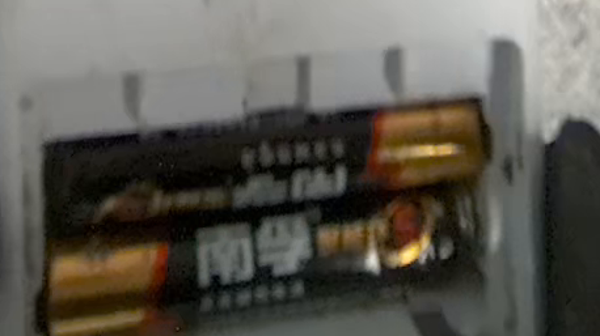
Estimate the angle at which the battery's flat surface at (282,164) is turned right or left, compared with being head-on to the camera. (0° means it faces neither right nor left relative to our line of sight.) Right by 13°
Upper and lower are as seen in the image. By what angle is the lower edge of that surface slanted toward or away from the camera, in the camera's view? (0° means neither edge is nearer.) Away by 23°
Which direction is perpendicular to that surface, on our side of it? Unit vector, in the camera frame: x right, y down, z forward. (0.22, 0.38, -0.90)
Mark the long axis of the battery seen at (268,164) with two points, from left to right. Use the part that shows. (44,191) and (487,138)
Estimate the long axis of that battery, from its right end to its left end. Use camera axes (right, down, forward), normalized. (-0.97, 0.11, -0.20)
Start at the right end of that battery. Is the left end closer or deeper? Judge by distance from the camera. Closer
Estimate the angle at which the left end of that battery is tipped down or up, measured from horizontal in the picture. Down by 7°
